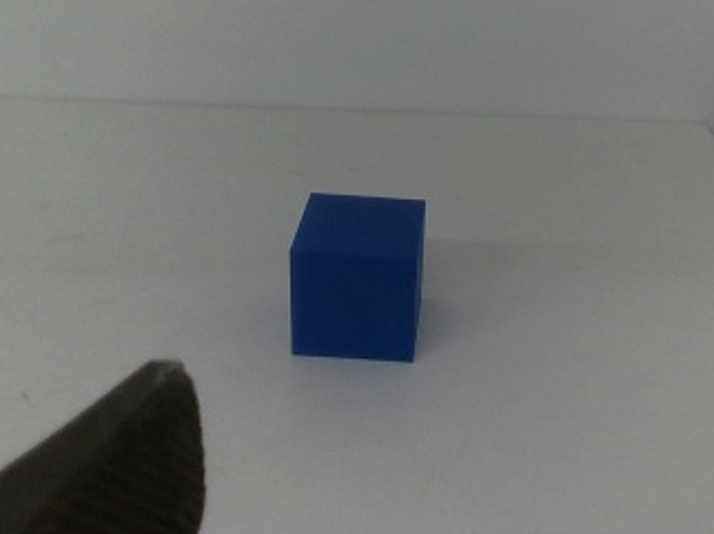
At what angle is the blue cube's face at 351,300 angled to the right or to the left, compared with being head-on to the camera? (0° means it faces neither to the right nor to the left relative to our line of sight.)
left by 9°
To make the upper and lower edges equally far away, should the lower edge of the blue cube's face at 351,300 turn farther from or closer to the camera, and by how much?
turn it closer to the camera by 38°
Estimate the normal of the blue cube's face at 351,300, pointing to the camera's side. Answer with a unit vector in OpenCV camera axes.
x=-0.12, y=0.58, z=-0.80
